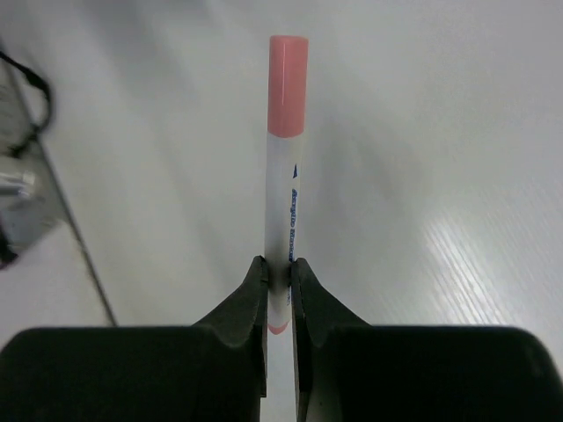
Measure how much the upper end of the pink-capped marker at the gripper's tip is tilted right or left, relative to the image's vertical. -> right by 2°
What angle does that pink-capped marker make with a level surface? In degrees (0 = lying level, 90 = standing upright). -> 27°
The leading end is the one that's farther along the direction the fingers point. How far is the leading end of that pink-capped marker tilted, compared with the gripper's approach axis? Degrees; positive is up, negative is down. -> 70
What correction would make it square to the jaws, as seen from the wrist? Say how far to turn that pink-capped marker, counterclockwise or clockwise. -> turn it counterclockwise by 2°
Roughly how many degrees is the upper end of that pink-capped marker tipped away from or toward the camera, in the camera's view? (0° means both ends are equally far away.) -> toward by 30°
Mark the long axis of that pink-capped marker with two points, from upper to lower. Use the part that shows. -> (288, 36) and (278, 334)
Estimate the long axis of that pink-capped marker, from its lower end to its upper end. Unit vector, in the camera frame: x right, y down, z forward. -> x=0.03, y=-0.88, z=-0.47
